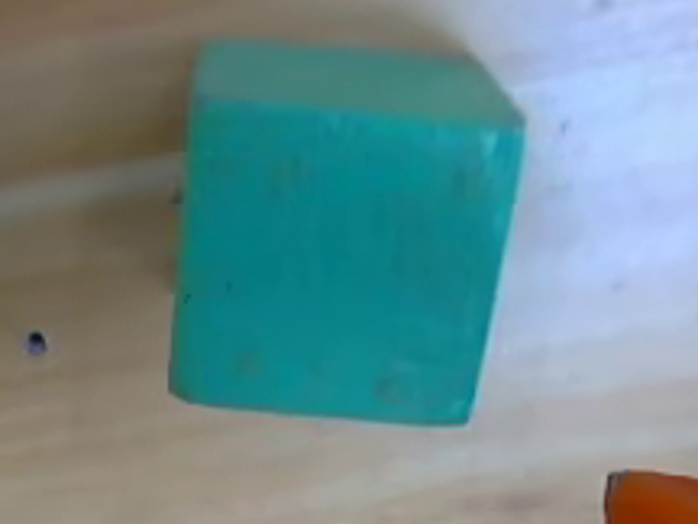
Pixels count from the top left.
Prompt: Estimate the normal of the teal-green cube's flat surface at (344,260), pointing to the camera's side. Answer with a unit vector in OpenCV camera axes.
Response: (0.04, 0.31, -0.95)

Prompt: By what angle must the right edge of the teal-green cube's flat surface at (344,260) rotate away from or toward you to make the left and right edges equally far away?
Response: turn it toward me by 2 deg

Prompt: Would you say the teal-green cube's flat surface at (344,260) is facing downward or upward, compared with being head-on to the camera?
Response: down

